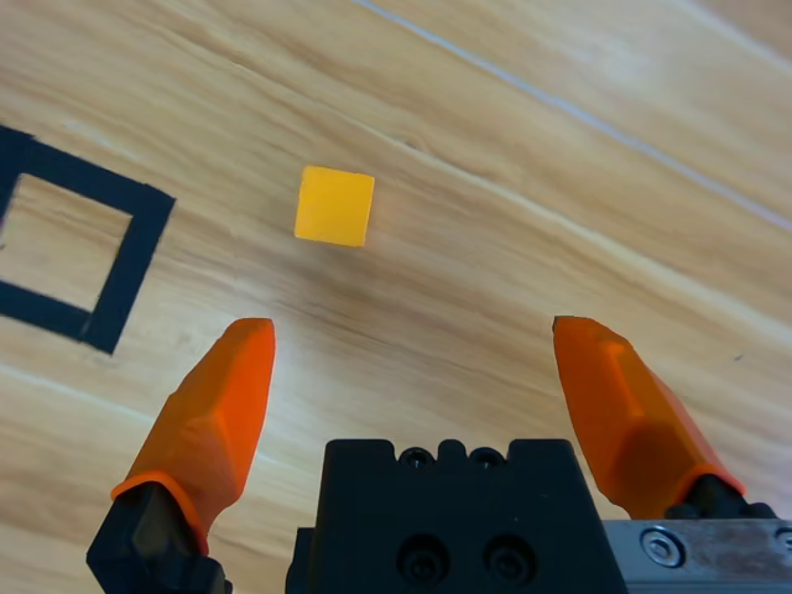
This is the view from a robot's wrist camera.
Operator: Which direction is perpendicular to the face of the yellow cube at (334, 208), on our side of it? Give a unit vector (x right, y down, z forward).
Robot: (0.15, 0.07, -0.99)
